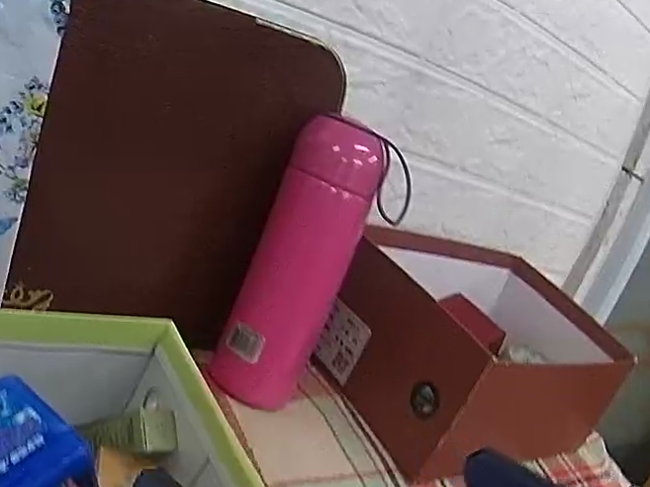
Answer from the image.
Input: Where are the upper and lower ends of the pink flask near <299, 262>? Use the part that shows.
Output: <351, 121> and <239, 401>
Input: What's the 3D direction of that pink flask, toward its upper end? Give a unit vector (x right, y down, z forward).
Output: [0.38, -0.92, -0.11]
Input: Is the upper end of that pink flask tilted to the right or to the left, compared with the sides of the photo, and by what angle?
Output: 22 deg right
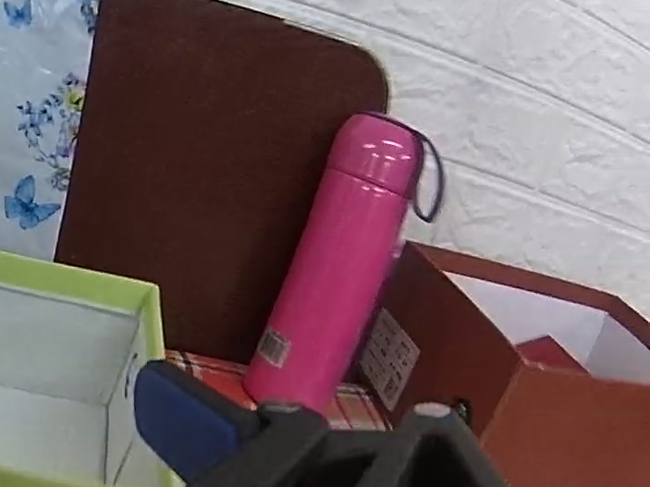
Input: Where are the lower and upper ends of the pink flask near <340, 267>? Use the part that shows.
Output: <279, 412> and <387, 116>
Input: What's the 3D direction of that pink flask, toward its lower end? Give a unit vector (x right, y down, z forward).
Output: [-0.35, 0.94, 0.05]
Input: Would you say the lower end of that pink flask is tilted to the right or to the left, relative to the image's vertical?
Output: Left
